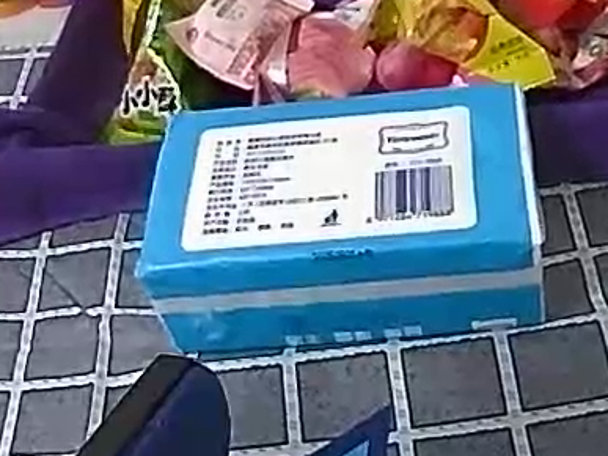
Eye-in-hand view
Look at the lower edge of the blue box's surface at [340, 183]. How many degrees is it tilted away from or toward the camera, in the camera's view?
42° toward

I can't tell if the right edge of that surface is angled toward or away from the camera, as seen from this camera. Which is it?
toward

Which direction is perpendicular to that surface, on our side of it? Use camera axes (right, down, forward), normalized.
x=-0.22, y=-0.62, z=-0.76

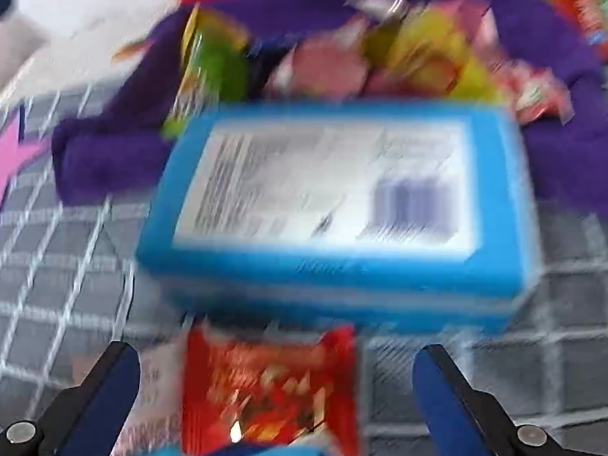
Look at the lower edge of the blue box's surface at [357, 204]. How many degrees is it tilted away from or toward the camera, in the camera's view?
35° toward

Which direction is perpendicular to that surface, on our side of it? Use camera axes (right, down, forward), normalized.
x=-0.18, y=-0.52, z=-0.84

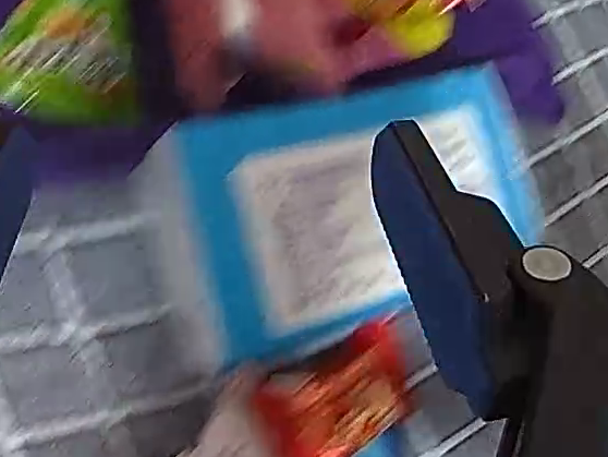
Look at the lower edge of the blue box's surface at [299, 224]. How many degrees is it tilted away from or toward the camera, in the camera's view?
9° toward

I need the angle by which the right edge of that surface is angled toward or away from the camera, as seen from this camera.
26° away

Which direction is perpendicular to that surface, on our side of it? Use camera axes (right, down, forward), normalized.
x=0.45, y=-0.14, z=-0.88

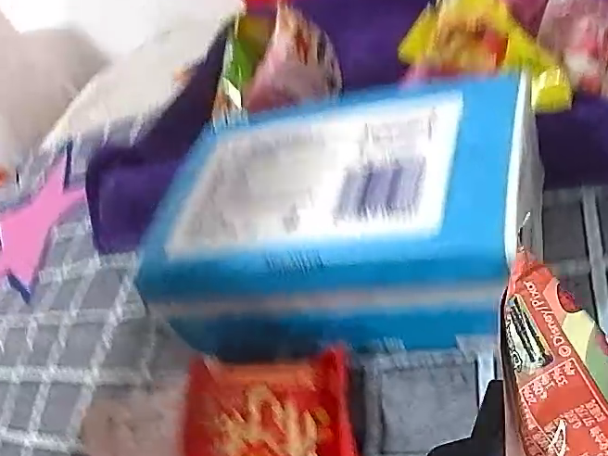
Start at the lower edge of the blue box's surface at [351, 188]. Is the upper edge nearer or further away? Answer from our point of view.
further away

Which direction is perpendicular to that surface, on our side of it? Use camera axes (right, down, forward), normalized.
x=-0.45, y=-0.62, z=-0.64

